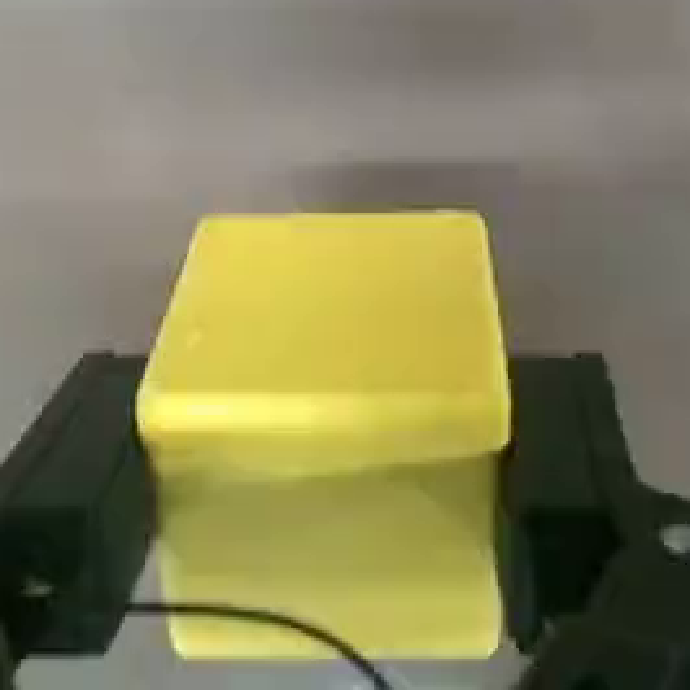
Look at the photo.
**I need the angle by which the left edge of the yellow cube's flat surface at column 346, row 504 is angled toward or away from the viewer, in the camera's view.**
Away from the viewer by 7°.

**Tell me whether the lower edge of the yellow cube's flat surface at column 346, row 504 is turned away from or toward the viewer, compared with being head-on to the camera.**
Away from the viewer.

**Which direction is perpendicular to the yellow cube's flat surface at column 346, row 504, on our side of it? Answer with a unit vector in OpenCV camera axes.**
x=-0.09, y=0.59, z=-0.80

